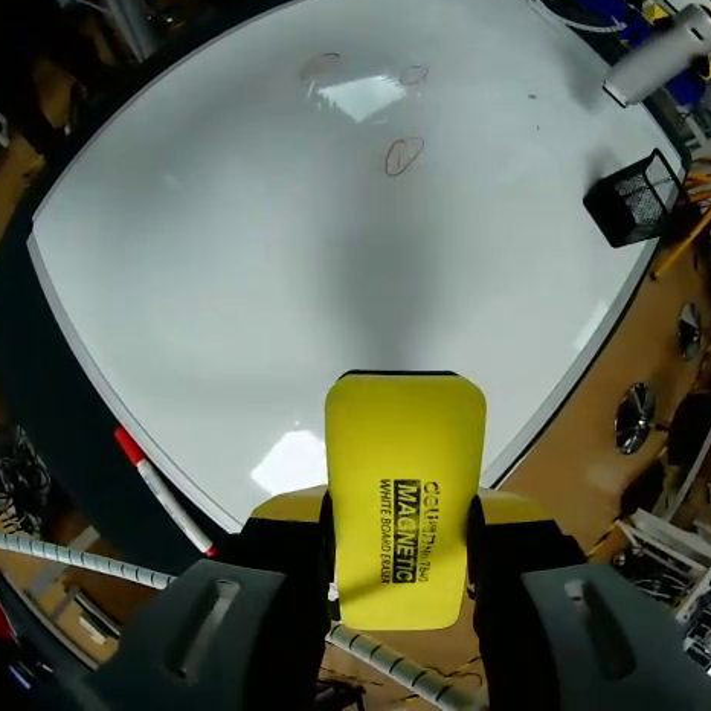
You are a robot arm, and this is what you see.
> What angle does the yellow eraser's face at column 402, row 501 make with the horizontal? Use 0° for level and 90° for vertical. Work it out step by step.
Normal (right, down, forward): (-0.13, 0.00, -0.99)
Up: (0.07, 0.04, -1.00)
Result: 11°
